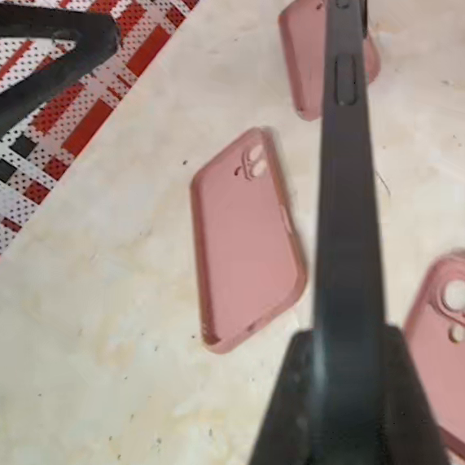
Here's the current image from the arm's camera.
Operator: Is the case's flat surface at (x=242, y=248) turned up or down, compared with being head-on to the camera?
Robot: up
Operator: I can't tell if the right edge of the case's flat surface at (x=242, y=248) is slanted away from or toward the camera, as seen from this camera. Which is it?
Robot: toward
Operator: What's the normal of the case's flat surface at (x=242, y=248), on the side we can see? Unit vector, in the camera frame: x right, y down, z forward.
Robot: (-0.63, -0.46, -0.63)
